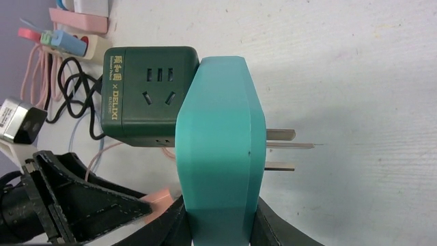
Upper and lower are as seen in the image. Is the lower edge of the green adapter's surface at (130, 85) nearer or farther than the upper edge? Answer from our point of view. nearer
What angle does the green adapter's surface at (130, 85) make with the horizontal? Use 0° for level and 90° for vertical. 35 degrees
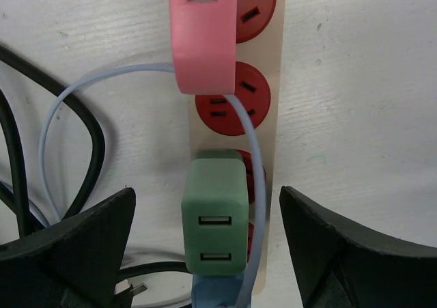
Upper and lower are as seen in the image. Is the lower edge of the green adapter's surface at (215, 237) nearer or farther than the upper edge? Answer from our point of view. farther
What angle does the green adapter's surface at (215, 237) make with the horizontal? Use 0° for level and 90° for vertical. 2 degrees
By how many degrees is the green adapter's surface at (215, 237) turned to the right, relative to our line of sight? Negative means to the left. -1
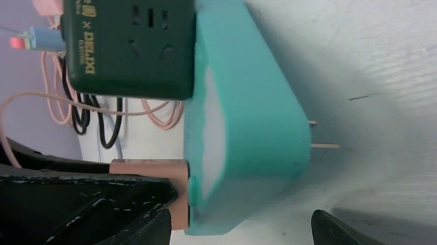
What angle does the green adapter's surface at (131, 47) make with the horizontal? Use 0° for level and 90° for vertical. 65 degrees
